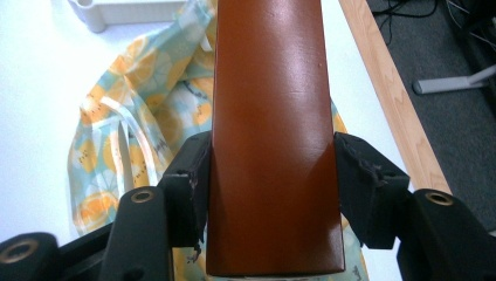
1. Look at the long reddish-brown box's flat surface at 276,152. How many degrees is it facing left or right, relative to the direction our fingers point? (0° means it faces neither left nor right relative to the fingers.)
2 deg right
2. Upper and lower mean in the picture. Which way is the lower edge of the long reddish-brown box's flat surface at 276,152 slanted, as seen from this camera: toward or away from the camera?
toward the camera
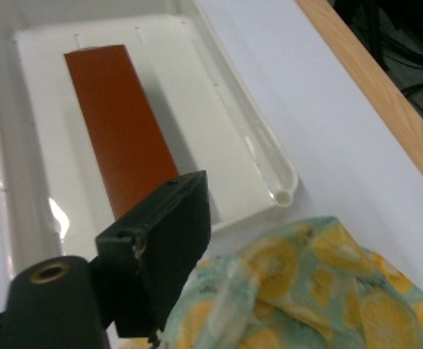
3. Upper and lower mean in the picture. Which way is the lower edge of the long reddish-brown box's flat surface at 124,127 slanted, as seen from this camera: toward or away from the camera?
toward the camera
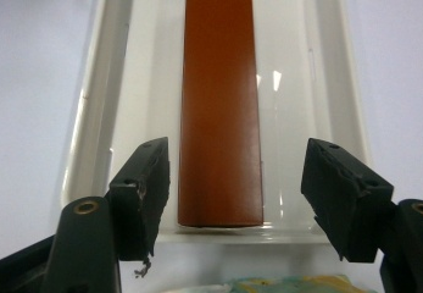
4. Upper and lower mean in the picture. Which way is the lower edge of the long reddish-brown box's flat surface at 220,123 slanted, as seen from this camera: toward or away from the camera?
toward the camera
